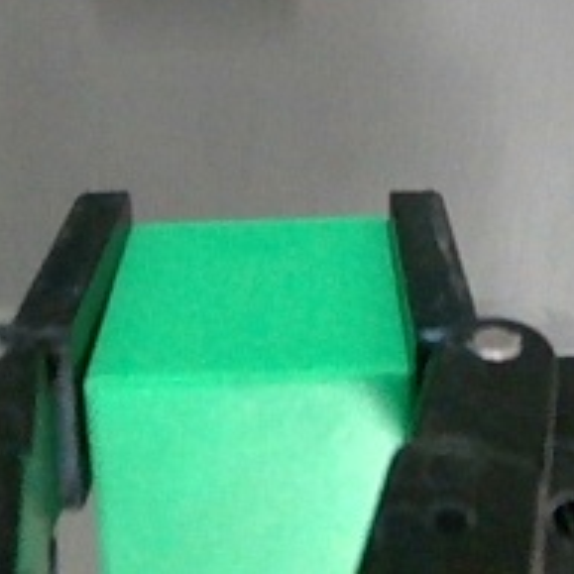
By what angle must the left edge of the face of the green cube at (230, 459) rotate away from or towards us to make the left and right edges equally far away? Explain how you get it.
Normal (right, down, forward): x=-0.03, y=0.48, z=-0.88
Result: turn it towards us by 5°
